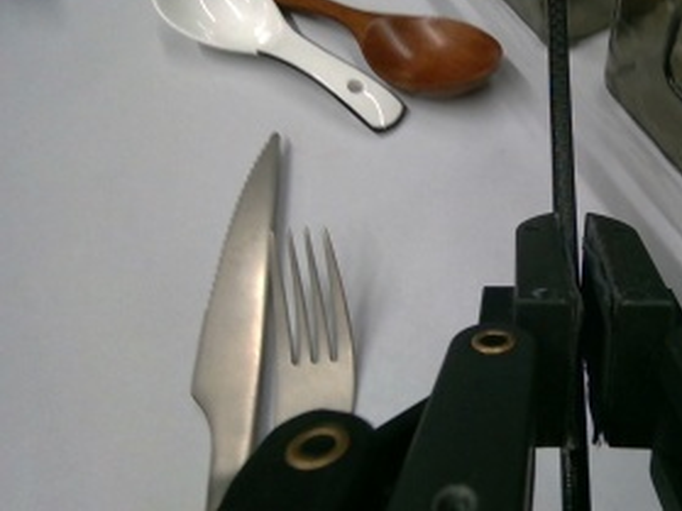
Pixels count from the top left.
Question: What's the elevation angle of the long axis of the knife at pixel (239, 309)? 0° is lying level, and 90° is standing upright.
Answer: 0°

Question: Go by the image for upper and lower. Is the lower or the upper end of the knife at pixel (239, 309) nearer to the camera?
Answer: lower

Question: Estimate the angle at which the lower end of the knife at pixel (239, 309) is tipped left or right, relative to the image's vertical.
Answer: left by 8°

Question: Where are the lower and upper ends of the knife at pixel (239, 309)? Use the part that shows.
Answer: (211, 509) and (263, 133)

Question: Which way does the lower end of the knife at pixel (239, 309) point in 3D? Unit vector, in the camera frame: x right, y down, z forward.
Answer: x=-0.02, y=0.88, z=-0.48

